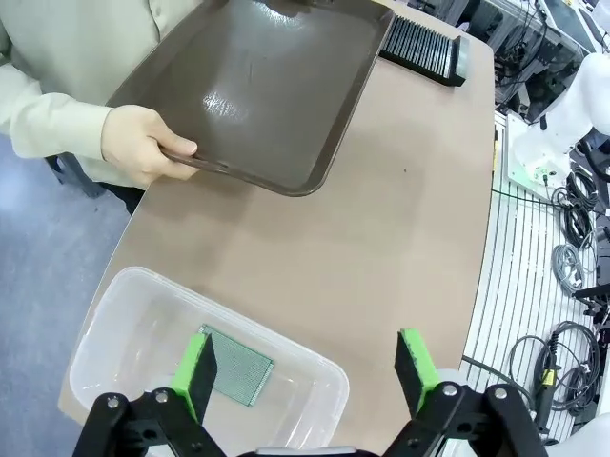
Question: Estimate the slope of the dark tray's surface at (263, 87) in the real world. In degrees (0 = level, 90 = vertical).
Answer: 6°.

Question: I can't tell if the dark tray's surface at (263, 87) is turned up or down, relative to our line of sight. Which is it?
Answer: Up.

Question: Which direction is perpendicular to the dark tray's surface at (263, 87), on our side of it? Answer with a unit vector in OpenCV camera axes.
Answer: [0.03, -0.33, -0.94]

